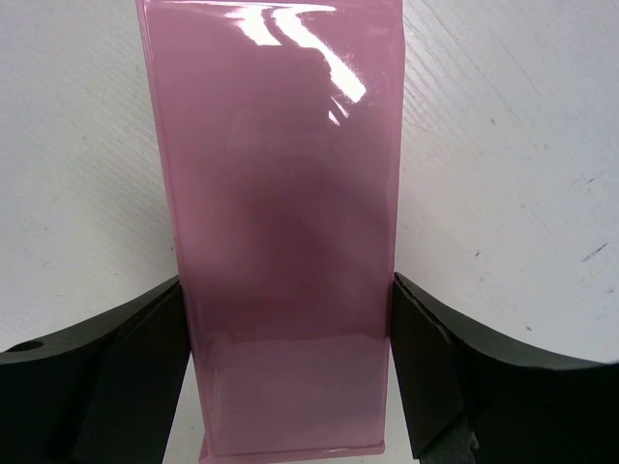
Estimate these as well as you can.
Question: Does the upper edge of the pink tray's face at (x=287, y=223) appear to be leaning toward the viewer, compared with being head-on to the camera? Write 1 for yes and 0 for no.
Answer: 1

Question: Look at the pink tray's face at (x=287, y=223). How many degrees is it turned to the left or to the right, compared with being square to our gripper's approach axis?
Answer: right by 6°

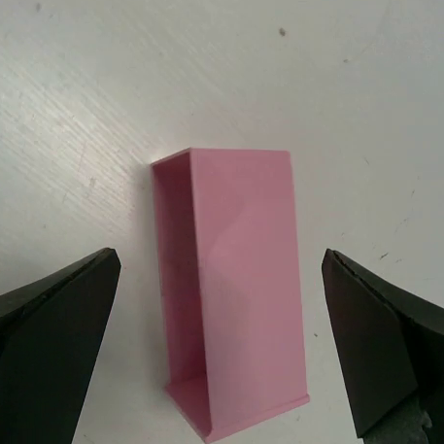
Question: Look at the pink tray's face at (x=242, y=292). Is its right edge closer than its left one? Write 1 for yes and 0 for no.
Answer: 0

